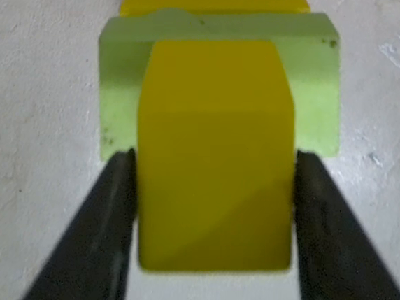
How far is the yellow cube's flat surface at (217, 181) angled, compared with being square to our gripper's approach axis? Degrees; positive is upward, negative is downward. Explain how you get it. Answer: Normal (right, down, forward): (-0.03, 0.50, -0.87)
Fingers: (0.01, -0.83, 0.56)
Result: 26
